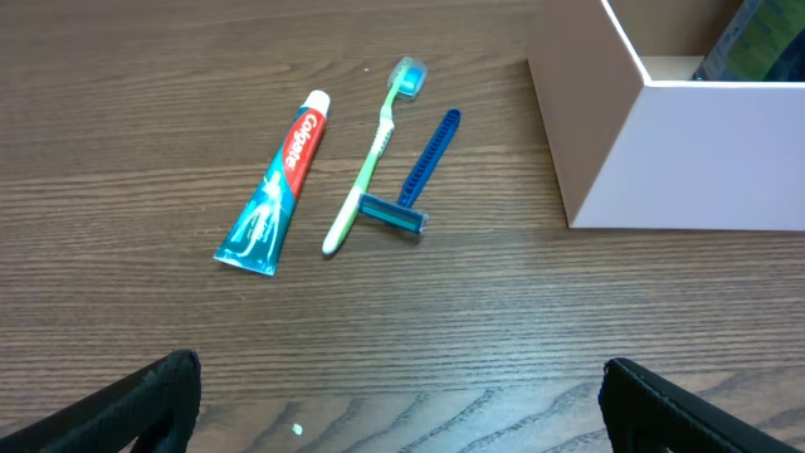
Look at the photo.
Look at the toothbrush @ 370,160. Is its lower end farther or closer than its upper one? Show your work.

Ends: lower 329,256; upper 413,59
Axis, upper to lower (right, down, forward): [-0.24, 0.77, -0.58]
Result: Closer

